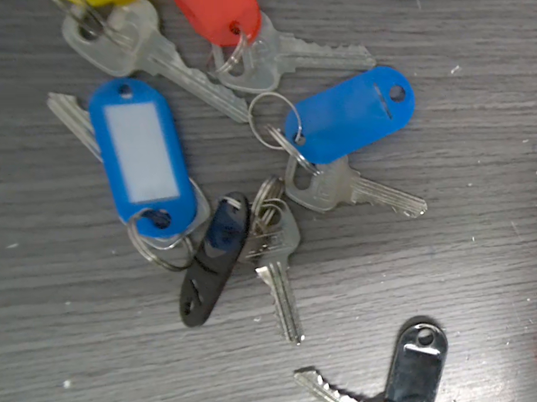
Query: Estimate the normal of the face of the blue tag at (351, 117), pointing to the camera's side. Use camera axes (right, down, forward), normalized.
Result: [-0.19, -0.06, -0.98]
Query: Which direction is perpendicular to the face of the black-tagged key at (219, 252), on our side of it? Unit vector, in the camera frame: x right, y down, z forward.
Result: [-0.84, -0.21, -0.50]
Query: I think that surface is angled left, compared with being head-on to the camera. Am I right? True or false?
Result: True
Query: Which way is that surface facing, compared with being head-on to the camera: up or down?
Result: Up
